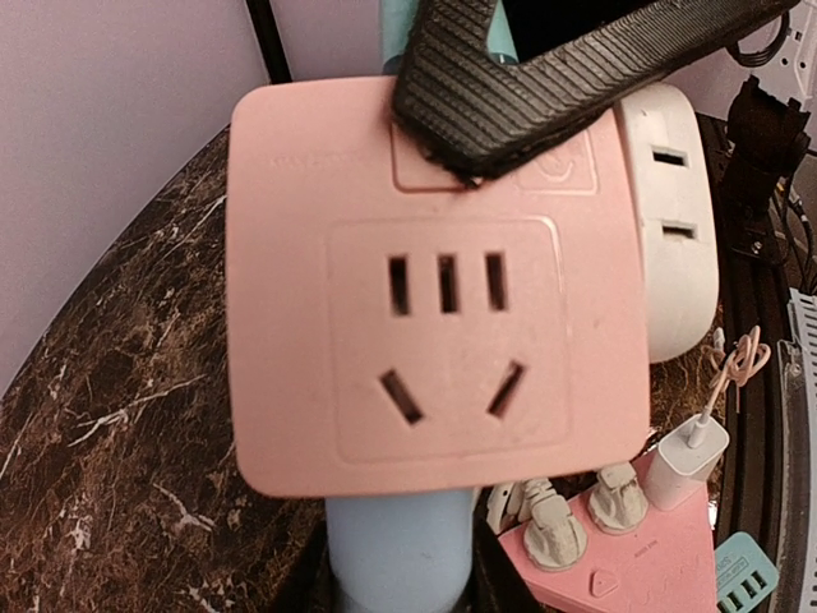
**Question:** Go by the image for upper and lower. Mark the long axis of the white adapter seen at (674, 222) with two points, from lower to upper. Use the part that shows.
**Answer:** (683, 361) and (648, 85)

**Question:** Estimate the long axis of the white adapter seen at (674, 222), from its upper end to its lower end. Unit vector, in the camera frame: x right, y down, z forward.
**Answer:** (0.07, 1.00, 0.01)

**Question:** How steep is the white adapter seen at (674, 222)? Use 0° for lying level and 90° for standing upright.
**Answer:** 38 degrees.

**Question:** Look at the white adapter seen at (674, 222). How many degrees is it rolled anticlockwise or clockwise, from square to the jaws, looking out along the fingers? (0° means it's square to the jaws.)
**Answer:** Anticlockwise by 3 degrees.

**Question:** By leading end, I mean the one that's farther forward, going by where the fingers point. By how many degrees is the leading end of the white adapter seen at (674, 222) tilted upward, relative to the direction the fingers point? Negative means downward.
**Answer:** 67

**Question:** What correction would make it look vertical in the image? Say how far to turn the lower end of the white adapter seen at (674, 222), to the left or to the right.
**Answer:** Turn it left by 7 degrees.

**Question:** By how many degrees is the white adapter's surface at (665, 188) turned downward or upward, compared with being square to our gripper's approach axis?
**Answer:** Up by 25 degrees.

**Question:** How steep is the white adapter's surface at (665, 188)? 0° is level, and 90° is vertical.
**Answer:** 36 degrees.

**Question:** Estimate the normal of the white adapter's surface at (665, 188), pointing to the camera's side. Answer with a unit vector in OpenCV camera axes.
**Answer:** (0.04, -0.03, -1.00)

